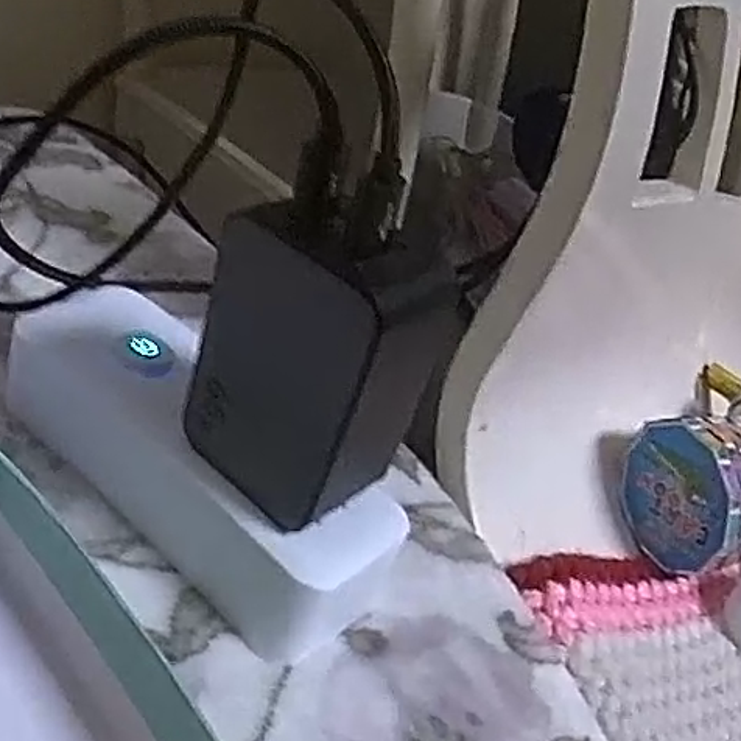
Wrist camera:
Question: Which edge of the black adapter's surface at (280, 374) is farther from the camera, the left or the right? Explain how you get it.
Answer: Normal (right, down, forward): x=-0.50, y=0.29, z=-0.81
Result: The left edge.

